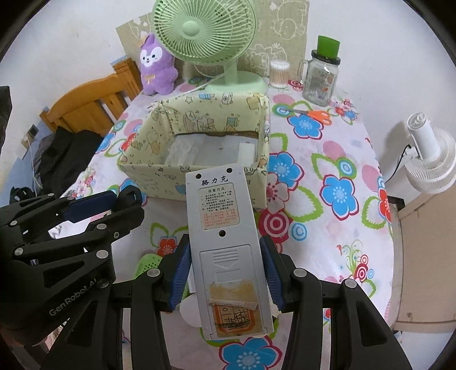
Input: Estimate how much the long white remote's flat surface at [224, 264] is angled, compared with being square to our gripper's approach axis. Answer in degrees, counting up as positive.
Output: 40
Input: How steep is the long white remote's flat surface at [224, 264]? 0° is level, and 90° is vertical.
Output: 3°
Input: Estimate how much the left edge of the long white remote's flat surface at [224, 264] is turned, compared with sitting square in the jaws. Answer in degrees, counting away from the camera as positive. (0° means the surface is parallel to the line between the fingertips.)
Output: 5
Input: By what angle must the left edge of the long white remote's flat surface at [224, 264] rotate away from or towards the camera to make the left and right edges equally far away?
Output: turn it towards the camera by 5°
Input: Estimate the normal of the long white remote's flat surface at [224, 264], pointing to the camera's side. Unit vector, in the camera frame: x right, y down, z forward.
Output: (-0.07, -0.47, -0.88)
